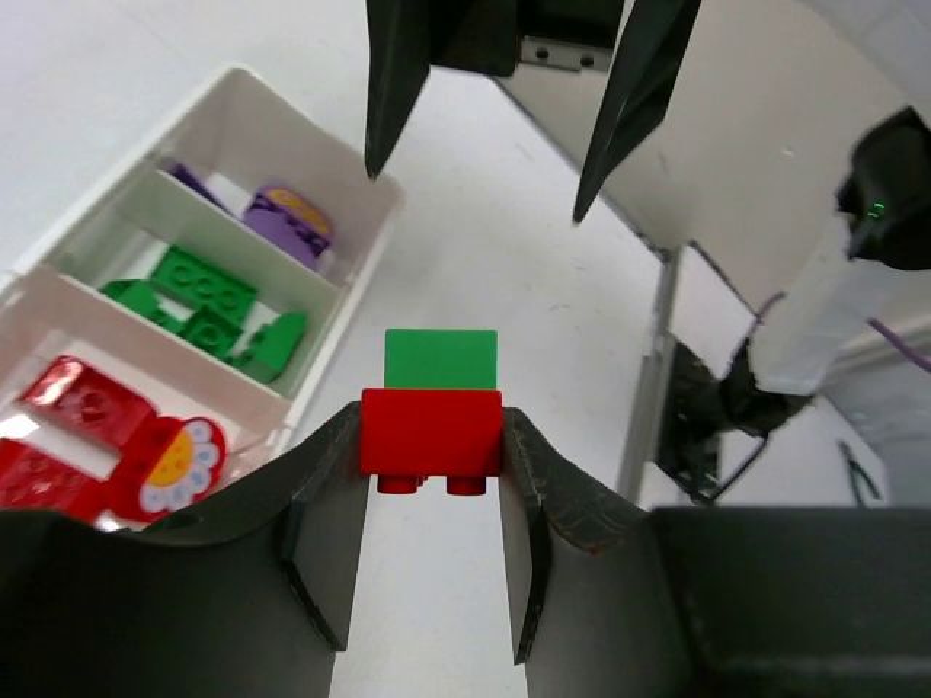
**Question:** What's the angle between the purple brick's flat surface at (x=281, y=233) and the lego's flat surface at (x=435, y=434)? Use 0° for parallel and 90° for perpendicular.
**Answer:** 45 degrees

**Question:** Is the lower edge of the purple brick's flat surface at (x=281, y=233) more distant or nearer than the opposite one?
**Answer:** Nearer

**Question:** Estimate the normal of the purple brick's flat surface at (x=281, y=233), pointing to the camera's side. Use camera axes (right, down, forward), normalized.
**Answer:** x=0.62, y=-0.38, z=-0.69

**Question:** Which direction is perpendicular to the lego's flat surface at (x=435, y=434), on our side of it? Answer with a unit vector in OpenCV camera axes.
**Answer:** x=-0.04, y=-0.14, z=-0.99

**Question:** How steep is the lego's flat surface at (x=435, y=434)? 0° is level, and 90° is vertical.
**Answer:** 42 degrees

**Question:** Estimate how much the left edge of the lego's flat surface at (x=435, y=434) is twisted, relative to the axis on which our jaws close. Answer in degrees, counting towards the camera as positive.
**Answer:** -3

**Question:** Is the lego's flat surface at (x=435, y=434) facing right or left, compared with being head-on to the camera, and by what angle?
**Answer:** 5 degrees left

